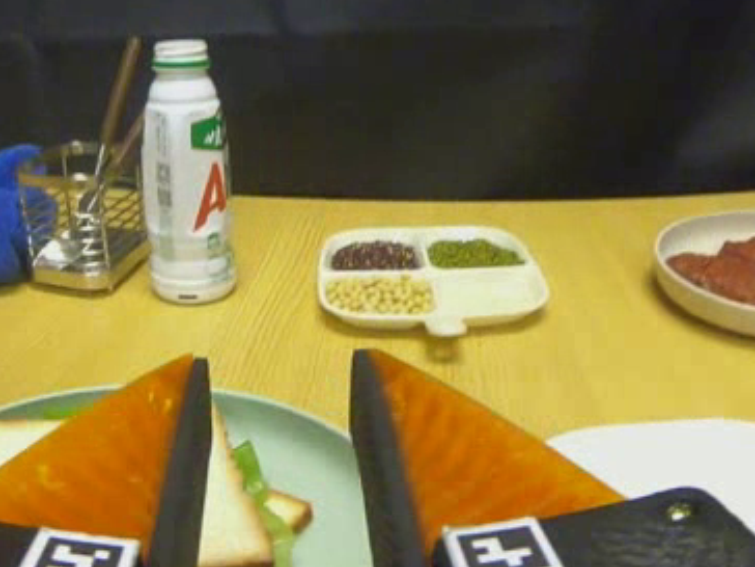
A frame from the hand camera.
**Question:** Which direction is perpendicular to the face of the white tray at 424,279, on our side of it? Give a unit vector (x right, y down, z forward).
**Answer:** [-0.01, -0.87, -0.50]

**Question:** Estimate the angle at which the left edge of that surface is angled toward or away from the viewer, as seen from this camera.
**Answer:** Toward by 2°.

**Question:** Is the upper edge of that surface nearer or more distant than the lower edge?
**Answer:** More distant.

